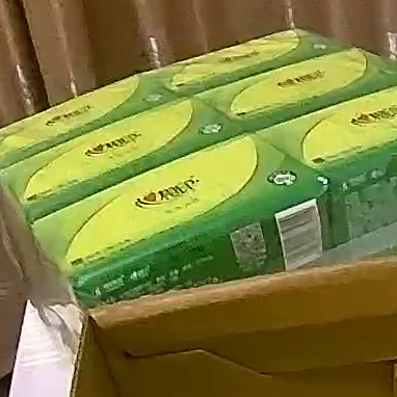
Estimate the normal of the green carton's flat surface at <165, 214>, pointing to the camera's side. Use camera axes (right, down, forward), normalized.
(-0.16, -0.86, -0.49)
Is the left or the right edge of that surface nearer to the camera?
The right edge
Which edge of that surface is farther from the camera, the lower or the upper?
The upper edge
